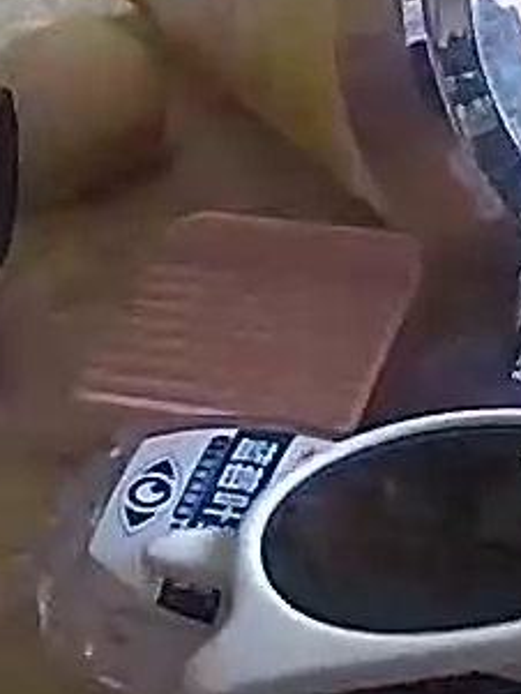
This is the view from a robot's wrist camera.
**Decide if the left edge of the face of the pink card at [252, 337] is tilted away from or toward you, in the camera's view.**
Away.

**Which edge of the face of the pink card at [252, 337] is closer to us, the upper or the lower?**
Lower.

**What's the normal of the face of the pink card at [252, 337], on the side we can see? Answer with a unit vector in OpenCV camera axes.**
x=-0.21, y=-0.79, z=-0.58

